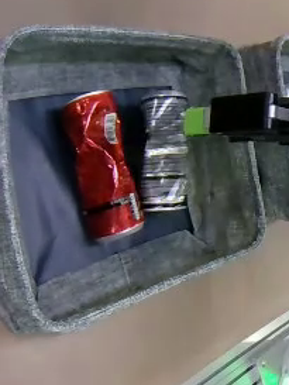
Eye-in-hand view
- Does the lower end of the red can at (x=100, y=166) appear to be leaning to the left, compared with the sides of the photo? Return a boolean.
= false
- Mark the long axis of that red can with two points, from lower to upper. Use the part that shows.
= (x=118, y=237) and (x=87, y=93)
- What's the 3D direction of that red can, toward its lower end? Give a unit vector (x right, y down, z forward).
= [0.27, 0.96, 0.07]
